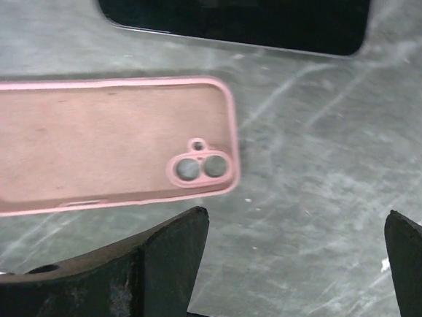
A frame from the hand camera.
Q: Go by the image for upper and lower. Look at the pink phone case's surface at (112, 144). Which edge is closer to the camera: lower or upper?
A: upper
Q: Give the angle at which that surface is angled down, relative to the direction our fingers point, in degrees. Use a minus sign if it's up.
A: -25
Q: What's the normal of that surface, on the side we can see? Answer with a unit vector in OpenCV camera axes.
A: (-0.06, 0.38, -0.92)
